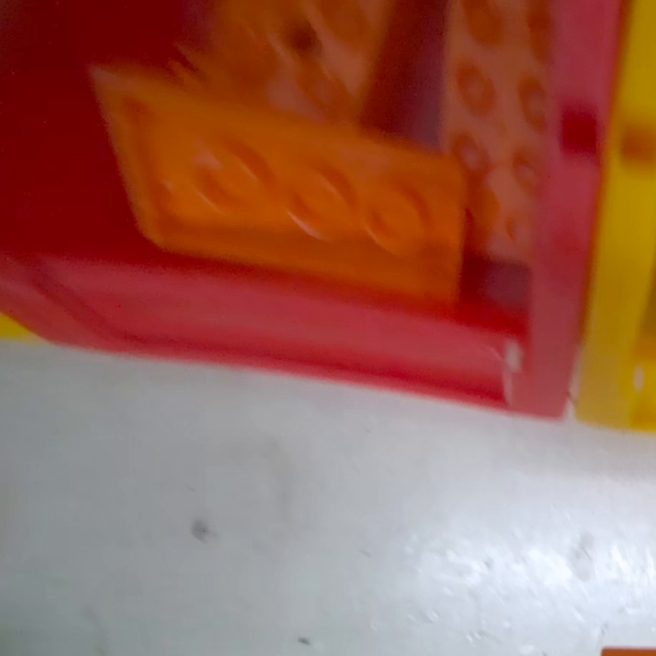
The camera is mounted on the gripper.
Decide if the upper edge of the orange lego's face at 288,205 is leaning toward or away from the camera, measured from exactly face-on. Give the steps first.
Normal (right, down, forward): x=-0.24, y=0.45, z=-0.86
Result: toward
